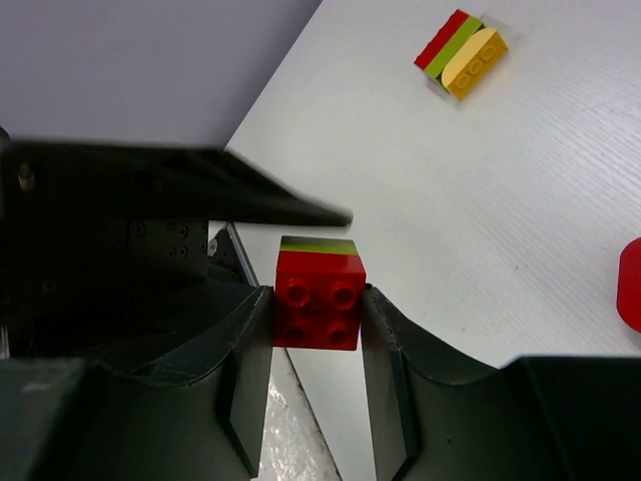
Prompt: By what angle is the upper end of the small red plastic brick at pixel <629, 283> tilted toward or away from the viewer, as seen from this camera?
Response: Away by 7°

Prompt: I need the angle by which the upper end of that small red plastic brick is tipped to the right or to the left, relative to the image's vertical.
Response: Right by 1°

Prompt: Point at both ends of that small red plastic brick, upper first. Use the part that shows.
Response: <630, 238> and <628, 329>

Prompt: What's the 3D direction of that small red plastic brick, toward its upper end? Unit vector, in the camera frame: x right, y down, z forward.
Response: [0.15, -0.98, 0.16]

